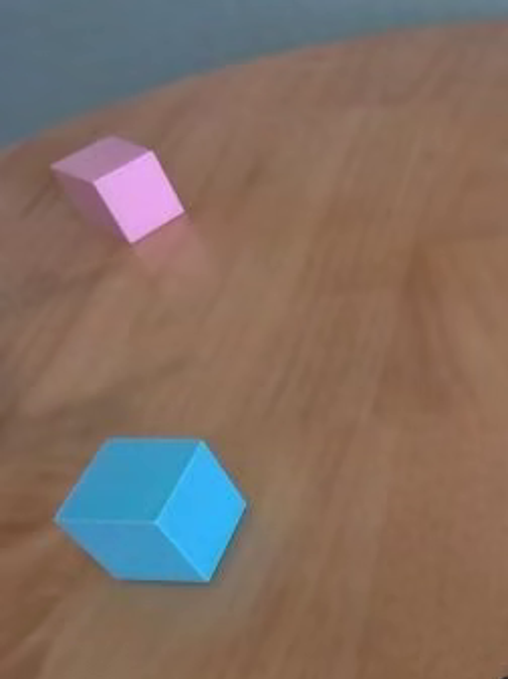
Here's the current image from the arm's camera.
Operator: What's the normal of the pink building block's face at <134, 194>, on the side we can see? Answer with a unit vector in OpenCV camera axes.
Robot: [0.61, 0.29, -0.74]
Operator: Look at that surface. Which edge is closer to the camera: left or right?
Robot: Left
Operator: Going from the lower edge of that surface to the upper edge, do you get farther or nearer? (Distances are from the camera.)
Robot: Nearer
